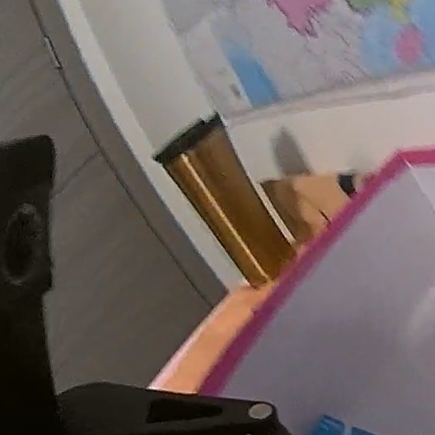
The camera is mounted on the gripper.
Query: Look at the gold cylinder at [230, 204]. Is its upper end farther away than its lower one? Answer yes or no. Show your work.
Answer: Ends: upper [188, 128]; lower [276, 277]
Axis, lower to upper (right, down, forward): (-0.54, -0.78, -0.31)
Result: no
